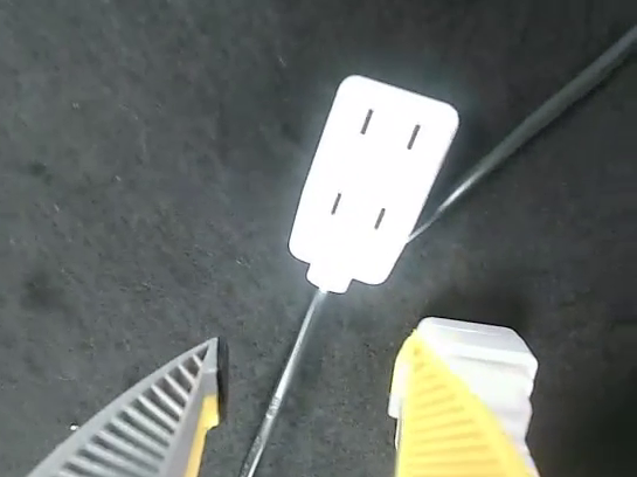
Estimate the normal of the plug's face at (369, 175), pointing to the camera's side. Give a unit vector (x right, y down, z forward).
x=-0.08, y=0.25, z=-0.96
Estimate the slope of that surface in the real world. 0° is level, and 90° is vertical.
3 degrees
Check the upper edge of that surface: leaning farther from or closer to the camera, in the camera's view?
closer to the camera
